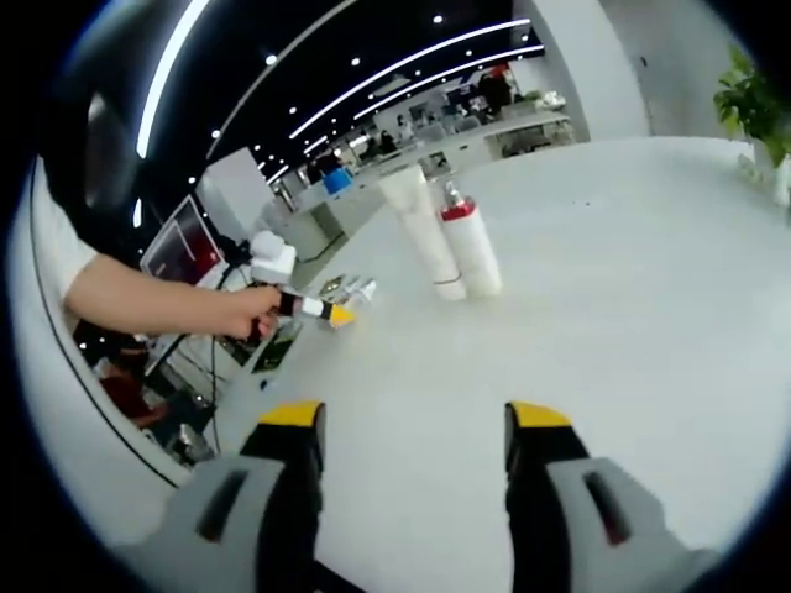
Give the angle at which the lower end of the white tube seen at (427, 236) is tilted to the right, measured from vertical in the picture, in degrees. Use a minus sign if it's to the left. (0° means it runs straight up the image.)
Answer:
23
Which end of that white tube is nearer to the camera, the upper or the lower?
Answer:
the upper end
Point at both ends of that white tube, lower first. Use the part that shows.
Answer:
(454, 301) and (398, 172)
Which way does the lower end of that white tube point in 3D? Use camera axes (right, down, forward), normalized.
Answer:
(0.43, 0.76, 0.49)
